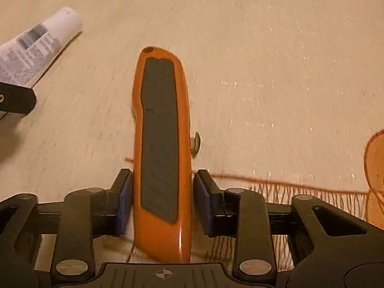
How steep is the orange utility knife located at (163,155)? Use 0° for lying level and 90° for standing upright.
2 deg.
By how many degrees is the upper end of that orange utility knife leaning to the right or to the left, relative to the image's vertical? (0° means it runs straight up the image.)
1 deg to the left.
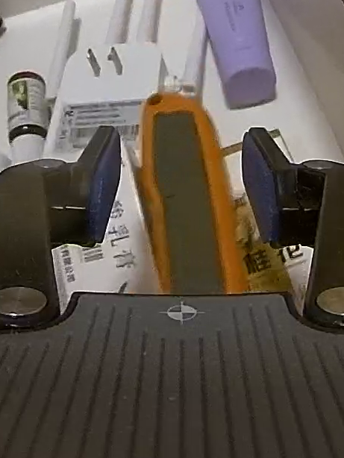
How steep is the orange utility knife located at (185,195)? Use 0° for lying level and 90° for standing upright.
1 deg.
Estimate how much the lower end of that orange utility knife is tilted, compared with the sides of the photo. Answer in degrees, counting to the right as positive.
7
